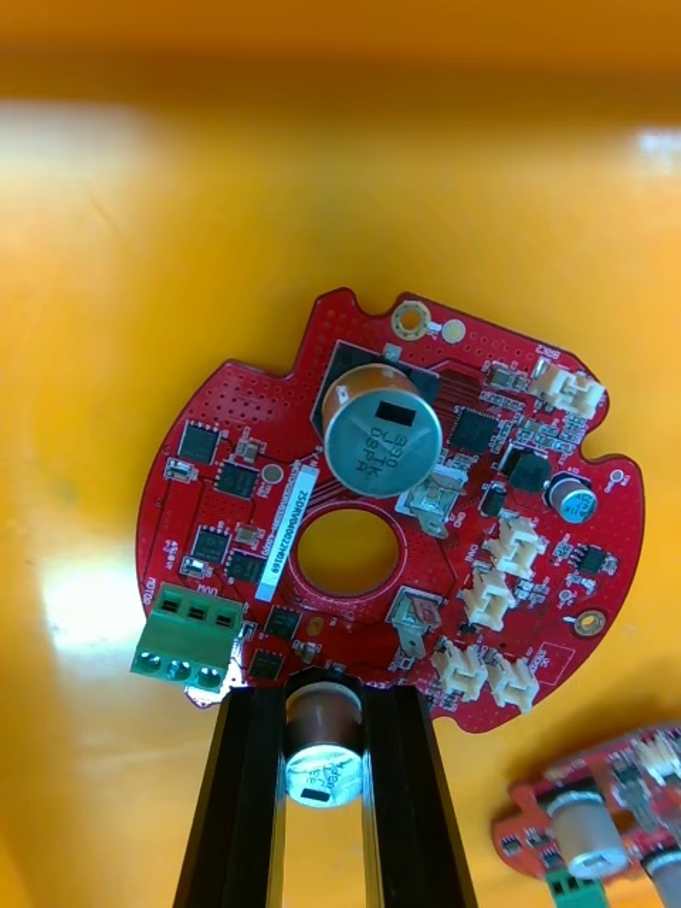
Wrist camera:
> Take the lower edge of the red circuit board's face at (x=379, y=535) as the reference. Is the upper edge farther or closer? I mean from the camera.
closer
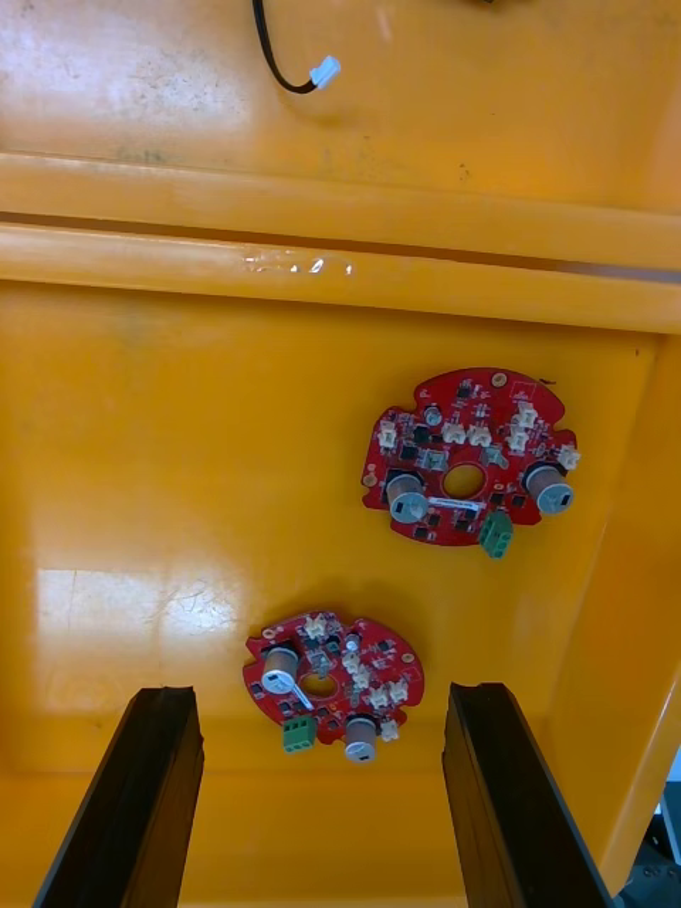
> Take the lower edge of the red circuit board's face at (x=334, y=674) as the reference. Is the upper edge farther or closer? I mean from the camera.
closer
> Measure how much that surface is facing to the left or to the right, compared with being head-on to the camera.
4° to the left
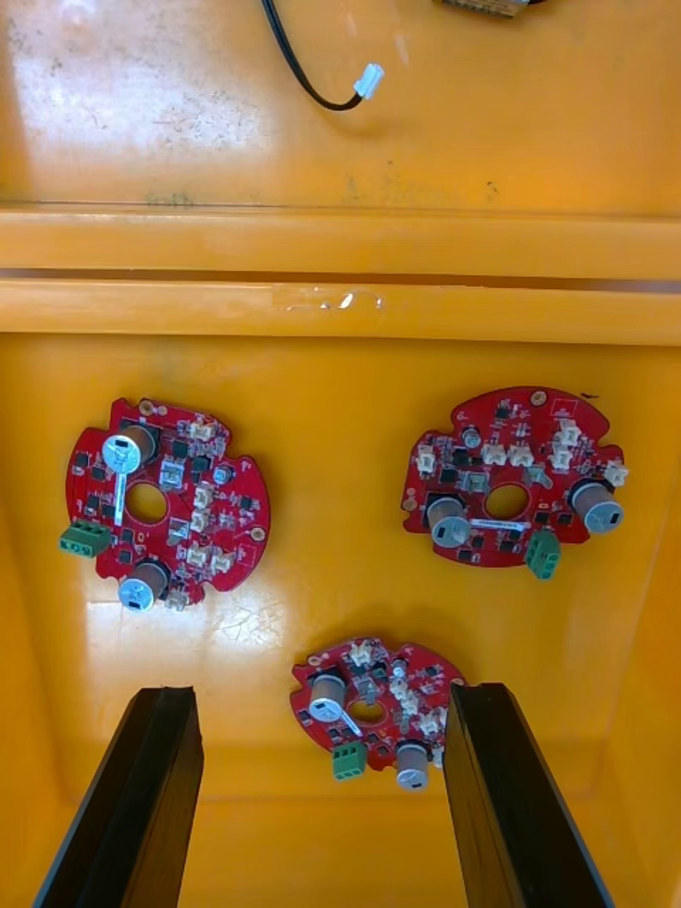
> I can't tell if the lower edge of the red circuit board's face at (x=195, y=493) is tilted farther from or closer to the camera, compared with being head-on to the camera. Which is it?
farther from the camera
